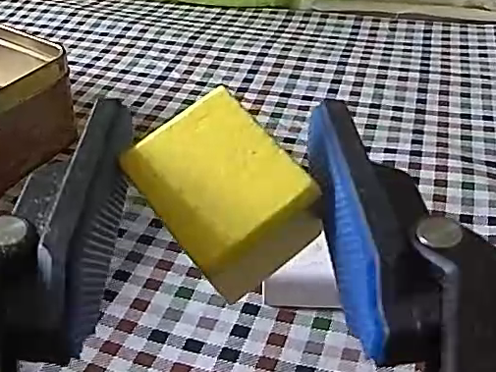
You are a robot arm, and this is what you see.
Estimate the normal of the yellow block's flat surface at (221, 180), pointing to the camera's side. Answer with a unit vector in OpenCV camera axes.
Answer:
x=-0.09, y=-0.33, z=-0.94
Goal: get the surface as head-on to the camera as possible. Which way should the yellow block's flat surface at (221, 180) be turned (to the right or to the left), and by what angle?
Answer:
turn it 8 degrees right
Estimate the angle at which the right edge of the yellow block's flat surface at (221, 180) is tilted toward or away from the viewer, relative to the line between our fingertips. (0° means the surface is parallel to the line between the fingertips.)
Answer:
8 degrees toward
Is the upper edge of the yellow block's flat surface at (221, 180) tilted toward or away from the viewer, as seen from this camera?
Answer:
away
